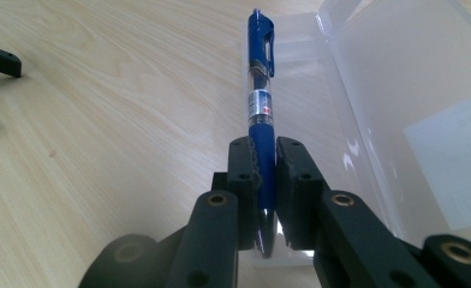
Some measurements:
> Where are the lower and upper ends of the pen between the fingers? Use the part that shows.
(270, 257) and (255, 9)
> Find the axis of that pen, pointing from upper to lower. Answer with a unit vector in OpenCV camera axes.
(0.00, 0.89, -0.46)
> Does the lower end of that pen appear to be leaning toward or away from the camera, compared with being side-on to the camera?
Toward the camera
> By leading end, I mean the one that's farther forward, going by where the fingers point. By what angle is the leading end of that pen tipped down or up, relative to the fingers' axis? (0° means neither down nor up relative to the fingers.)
44° up
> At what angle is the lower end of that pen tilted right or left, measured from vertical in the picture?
3° right
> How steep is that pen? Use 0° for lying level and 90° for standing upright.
7°
